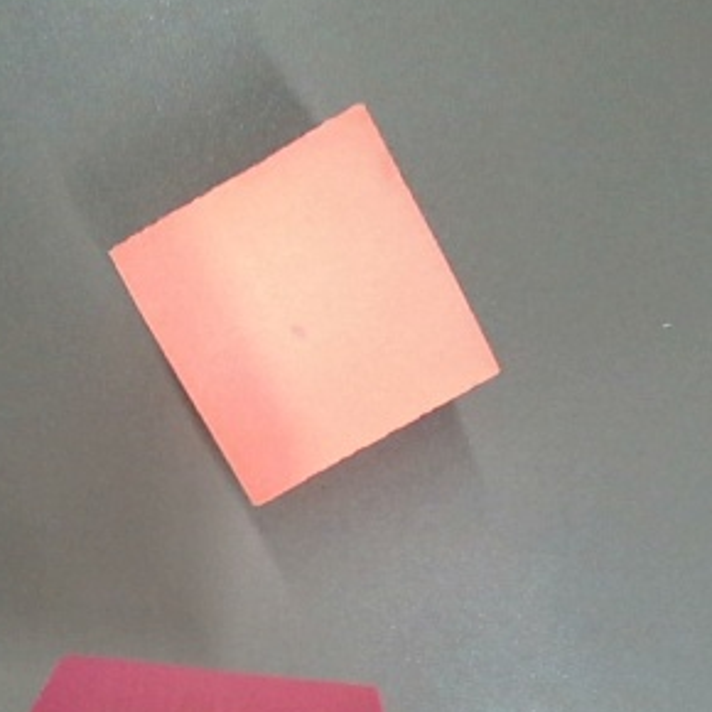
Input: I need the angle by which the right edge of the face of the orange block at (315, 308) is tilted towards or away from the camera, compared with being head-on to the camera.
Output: 4 degrees away from the camera
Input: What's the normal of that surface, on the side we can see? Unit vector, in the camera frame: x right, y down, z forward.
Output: [0.12, 0.02, -0.99]
